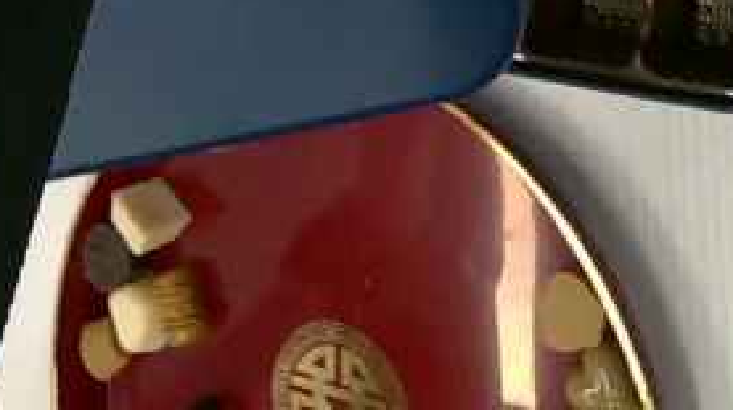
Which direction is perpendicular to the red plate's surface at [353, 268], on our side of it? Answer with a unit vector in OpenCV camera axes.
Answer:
x=-0.58, y=0.22, z=-0.78
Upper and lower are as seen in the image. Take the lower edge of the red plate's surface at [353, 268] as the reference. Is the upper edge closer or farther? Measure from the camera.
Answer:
Closer
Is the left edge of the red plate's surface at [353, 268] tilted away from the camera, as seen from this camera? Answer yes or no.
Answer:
Yes
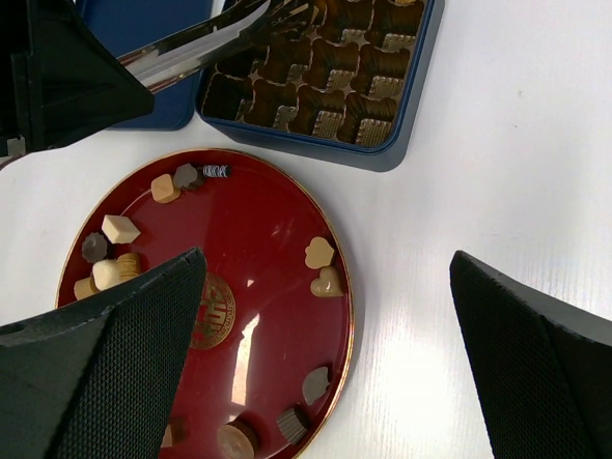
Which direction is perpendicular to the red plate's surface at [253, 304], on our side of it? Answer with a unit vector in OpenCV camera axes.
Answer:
x=-0.34, y=-0.12, z=-0.93
